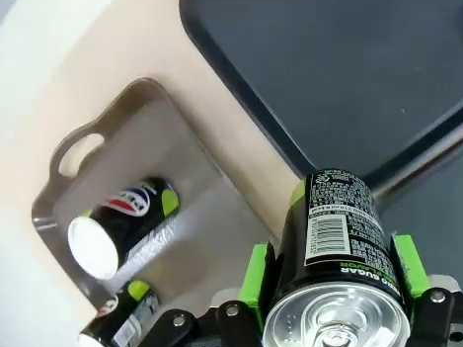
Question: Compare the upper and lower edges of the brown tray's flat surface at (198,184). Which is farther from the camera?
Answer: The lower edge.

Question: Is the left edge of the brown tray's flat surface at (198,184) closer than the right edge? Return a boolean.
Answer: False

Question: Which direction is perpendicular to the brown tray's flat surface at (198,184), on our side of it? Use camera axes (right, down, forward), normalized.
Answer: (-0.31, 0.29, -0.90)

